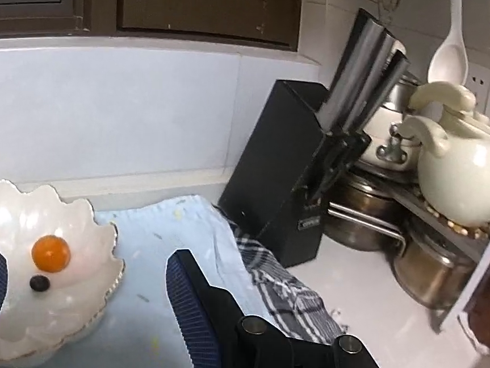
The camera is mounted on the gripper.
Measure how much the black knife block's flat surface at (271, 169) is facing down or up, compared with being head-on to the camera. 9° down
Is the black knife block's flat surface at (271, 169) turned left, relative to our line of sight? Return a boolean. True
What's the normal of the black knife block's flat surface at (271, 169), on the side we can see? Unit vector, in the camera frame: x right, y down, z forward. (-0.80, 0.12, -0.59)
